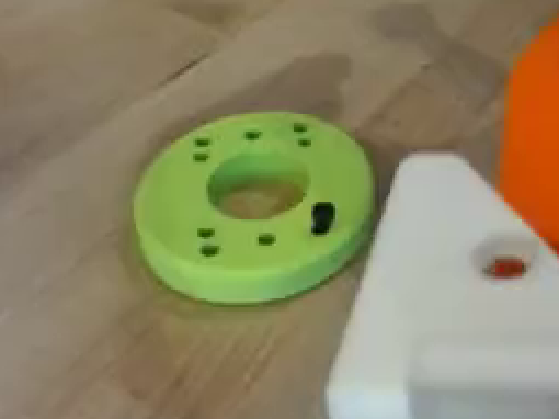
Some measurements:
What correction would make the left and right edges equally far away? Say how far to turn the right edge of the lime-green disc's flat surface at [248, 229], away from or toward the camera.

Turn it away from the camera by 7 degrees.

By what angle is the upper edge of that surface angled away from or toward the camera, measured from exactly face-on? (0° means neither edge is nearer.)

Away by 39 degrees.

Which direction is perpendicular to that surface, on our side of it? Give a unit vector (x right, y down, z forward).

x=-0.08, y=-0.65, z=-0.76

